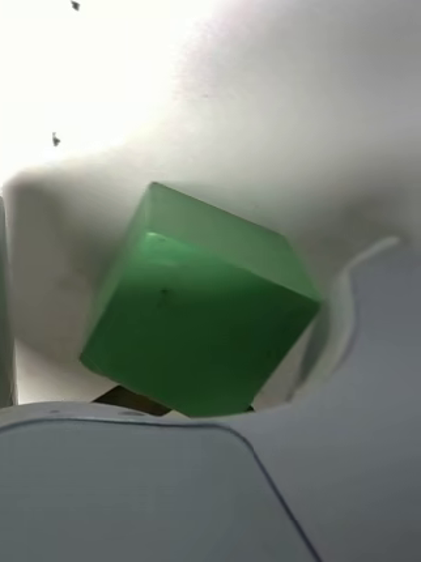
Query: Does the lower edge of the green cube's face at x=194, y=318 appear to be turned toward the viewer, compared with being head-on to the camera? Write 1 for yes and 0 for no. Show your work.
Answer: Normal (right, down, forward): x=0.12, y=0.39, z=-0.91
Result: 0
